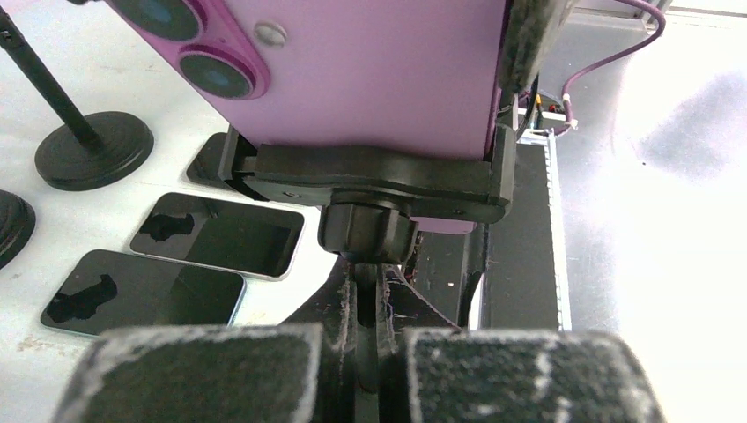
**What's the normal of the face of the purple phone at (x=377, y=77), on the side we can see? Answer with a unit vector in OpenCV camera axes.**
(-0.14, 0.92, -0.38)

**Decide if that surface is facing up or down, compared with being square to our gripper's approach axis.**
Down

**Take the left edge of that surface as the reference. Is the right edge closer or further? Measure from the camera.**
Closer

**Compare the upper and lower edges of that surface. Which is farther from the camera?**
The lower edge

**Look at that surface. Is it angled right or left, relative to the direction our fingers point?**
Left

